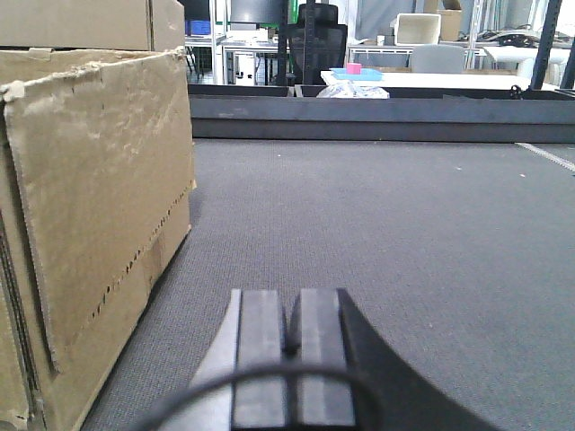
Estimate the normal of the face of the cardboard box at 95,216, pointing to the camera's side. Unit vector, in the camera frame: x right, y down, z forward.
[1.00, 0.06, 0.01]

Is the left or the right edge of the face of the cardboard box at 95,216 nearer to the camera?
left

